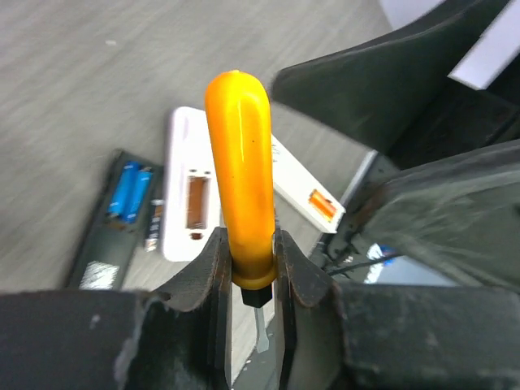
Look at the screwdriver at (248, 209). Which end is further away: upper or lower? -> lower
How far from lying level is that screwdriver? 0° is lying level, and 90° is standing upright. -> 27°
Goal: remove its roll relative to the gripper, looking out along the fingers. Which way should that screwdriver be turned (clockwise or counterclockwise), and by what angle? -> turn it clockwise by 3°
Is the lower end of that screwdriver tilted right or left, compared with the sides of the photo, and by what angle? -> right by 5°
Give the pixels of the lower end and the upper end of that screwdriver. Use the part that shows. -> (261, 351) and (236, 70)
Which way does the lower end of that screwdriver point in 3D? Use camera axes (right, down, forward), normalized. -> (0.05, 0.81, 0.58)
